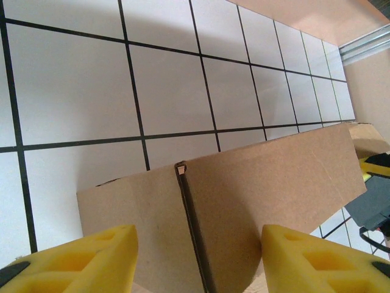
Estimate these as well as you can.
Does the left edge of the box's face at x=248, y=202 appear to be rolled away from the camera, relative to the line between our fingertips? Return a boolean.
false
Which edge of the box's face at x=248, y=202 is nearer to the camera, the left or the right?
left
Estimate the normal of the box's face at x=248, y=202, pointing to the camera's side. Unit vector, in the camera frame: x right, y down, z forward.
[0.63, -0.23, -0.74]
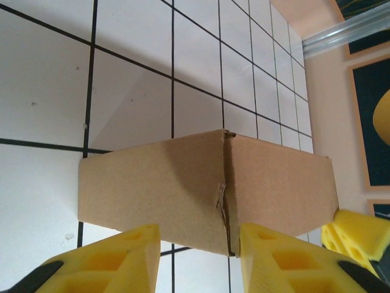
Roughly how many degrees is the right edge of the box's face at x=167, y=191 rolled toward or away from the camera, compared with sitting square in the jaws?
43 deg toward
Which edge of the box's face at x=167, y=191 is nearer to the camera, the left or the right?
right
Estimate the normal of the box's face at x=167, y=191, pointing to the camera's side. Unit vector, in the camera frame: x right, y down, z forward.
[-0.68, -0.05, -0.73]
